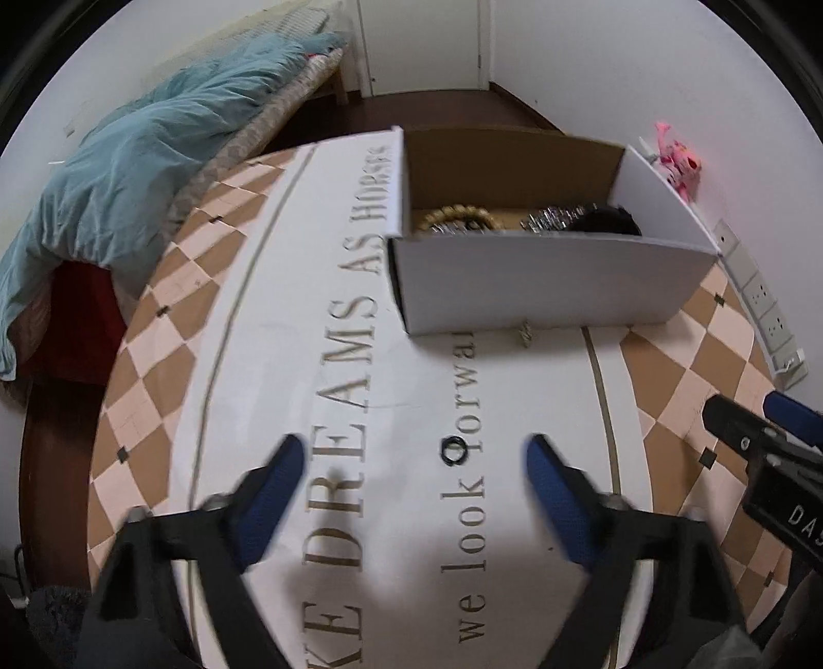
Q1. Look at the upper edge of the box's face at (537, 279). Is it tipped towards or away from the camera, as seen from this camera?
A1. towards the camera

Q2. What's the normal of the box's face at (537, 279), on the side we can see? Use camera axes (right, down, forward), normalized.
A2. (0.03, 0.86, -0.51)

